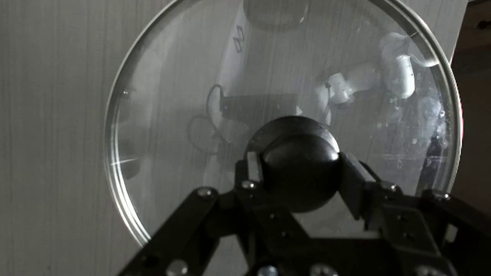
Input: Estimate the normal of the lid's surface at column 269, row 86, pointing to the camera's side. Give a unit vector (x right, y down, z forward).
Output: (0.03, 0.21, -0.98)
